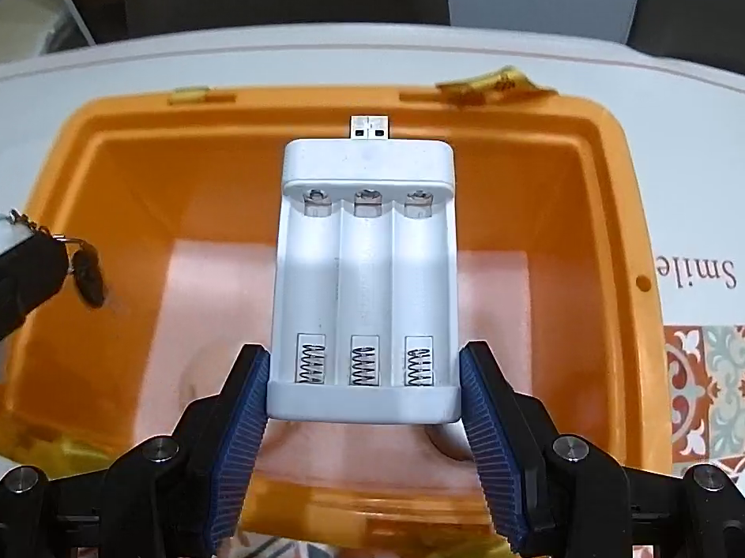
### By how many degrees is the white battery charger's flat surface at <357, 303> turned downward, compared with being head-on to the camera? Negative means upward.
-13

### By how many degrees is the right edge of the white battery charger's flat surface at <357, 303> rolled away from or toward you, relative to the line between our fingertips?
toward by 2°

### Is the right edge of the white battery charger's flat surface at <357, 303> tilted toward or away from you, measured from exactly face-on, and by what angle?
toward by 3°

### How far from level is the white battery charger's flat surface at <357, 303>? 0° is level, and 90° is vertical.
7°

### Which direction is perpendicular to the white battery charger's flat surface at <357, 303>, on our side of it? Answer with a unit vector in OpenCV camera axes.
x=-0.02, y=-0.28, z=-0.96

